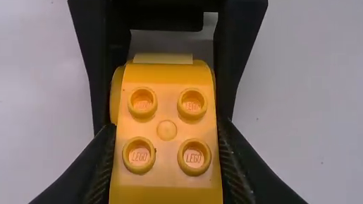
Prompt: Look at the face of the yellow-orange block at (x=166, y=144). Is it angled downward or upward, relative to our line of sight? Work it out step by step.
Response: Normal (right, down, forward): (0.02, -0.36, -0.93)
Result: Upward

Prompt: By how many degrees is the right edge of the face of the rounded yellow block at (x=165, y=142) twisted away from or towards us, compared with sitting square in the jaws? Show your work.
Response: Normal (right, down, forward): (0.02, -0.37, -0.93)
Line between the fingertips: (1.00, -0.01, 0.07)
Result: Towards us by 2°

